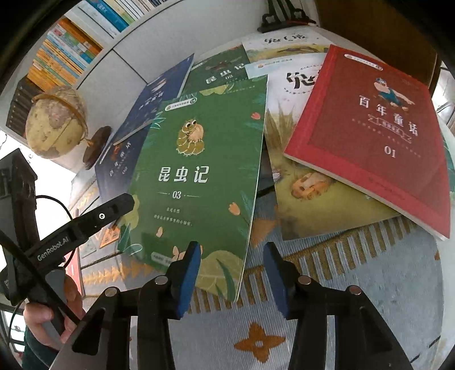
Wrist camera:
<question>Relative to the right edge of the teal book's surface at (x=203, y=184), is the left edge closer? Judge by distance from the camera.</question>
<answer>No.</answer>
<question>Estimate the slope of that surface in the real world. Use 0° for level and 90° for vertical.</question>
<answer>4°.</answer>
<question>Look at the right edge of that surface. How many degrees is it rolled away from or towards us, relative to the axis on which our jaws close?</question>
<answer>24° towards.</answer>
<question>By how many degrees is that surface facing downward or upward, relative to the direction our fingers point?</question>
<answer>28° up.</answer>
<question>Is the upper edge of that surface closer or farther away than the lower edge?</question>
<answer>Farther away.</answer>
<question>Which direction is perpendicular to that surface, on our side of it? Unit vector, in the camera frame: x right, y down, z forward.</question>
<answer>[-0.41, -0.29, -0.87]</answer>
